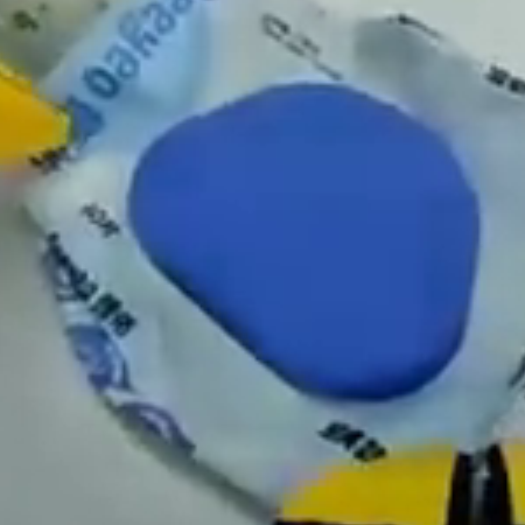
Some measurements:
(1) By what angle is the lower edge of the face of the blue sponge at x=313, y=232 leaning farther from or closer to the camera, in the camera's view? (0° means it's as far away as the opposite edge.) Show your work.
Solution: Normal (right, down, forward): x=-0.38, y=-0.41, z=-0.83
Result: 28° closer
